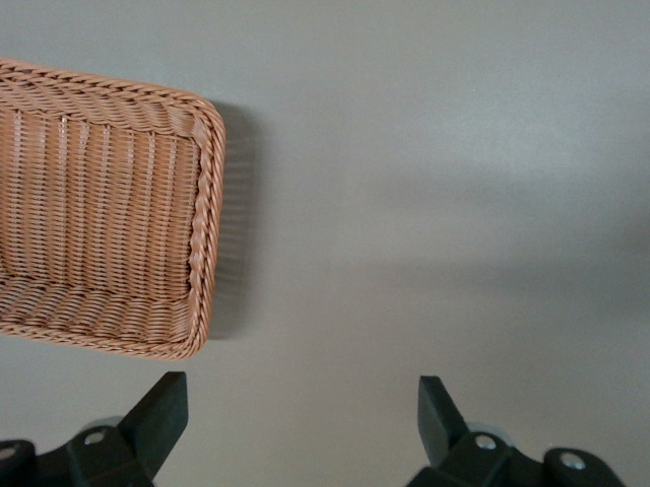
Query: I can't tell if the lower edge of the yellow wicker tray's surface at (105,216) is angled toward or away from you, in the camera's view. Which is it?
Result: Away
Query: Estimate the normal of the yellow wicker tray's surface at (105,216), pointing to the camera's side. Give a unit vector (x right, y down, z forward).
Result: (-0.02, 0.22, -0.98)
